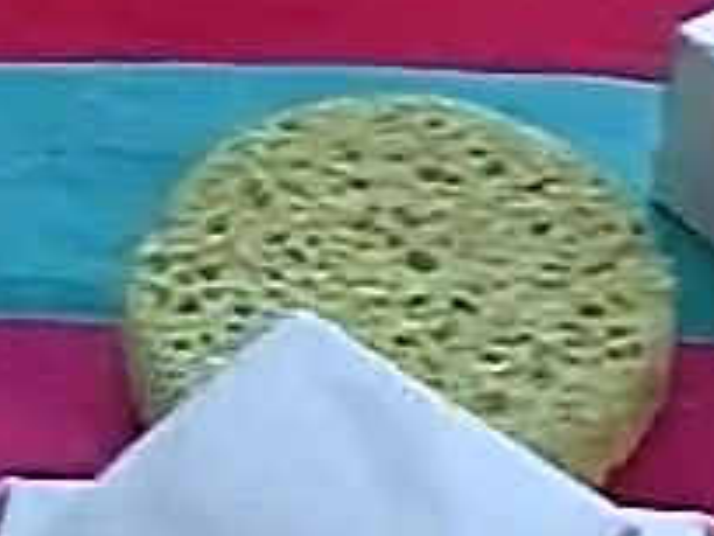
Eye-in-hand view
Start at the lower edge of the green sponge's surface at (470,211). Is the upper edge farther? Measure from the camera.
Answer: yes
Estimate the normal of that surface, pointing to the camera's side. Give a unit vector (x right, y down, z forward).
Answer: [0.04, -0.73, -0.68]
